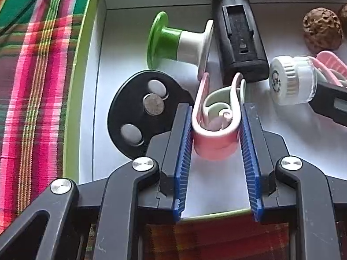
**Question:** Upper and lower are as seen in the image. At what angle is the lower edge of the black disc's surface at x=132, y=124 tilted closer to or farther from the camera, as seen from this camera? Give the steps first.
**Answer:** Normal (right, down, forward): x=0.12, y=0.04, z=-0.99
Result: 2° farther

